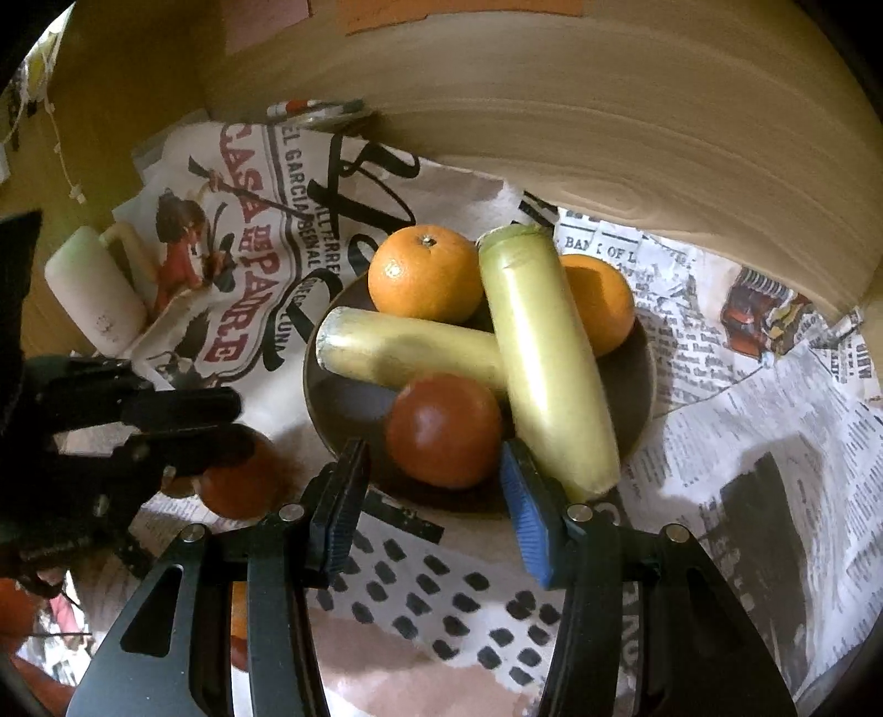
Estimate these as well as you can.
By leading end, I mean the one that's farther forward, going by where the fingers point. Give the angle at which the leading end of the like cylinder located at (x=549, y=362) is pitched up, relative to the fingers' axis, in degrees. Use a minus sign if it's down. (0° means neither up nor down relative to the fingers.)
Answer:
57
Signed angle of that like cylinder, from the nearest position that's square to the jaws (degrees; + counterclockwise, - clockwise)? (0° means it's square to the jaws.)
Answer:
16
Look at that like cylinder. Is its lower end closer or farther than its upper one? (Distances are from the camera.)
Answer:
Closer
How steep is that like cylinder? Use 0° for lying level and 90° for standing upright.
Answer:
21°
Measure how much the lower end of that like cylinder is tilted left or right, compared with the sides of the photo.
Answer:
Right by 19°
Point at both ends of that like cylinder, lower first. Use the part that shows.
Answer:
(x=590, y=499) and (x=496, y=229)
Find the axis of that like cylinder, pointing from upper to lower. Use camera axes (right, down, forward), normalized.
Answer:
(0.24, 0.92, -0.32)
